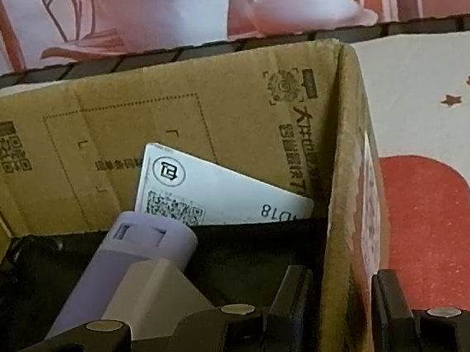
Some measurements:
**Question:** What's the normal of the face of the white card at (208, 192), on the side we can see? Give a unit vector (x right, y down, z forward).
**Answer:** [-0.26, 0.49, -0.83]

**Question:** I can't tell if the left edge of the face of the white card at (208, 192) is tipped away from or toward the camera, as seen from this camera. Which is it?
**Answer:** away

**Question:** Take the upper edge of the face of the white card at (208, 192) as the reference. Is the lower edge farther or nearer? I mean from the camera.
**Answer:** farther

